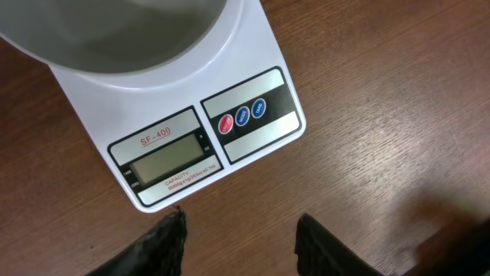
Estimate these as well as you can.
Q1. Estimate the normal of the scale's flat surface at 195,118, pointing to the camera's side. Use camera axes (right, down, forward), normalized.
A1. (0.24, 0.17, -0.96)

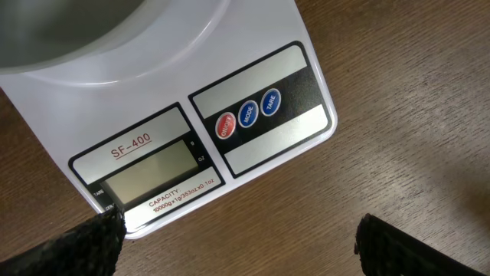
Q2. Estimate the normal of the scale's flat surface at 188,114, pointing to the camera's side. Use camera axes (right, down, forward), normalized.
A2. (0.15, 0.26, -0.95)

